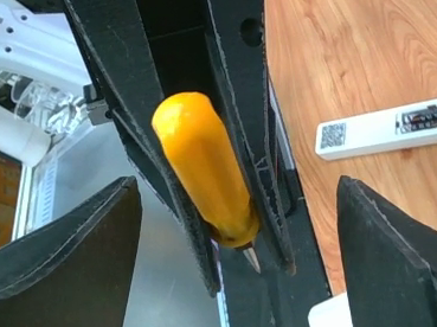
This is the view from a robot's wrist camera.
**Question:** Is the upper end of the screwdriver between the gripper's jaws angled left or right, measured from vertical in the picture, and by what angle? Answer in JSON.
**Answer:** {"direction": "left", "degrees": 25}

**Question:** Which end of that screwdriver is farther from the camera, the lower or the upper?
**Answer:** the lower end

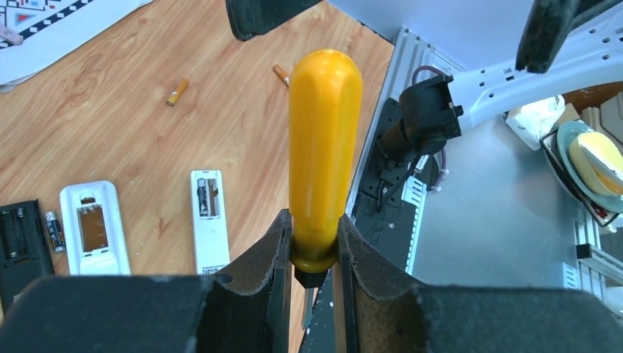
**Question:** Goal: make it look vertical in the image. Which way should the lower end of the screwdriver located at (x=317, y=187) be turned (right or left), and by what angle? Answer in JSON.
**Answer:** {"turn": "right", "degrees": 4}

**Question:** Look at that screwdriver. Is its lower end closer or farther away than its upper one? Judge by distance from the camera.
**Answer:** farther away

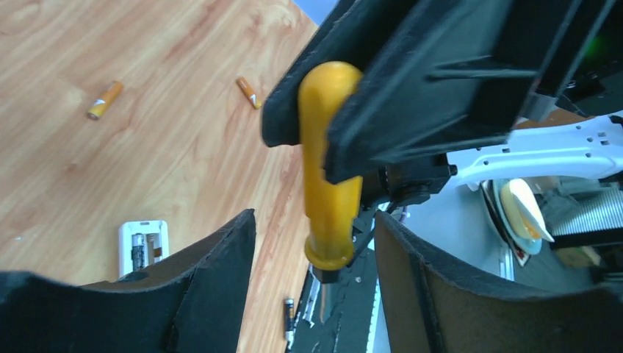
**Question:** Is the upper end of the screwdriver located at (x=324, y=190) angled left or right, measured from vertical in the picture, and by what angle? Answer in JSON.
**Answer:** {"direction": "left", "degrees": 4}

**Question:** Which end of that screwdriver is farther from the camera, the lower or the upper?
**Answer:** the lower end

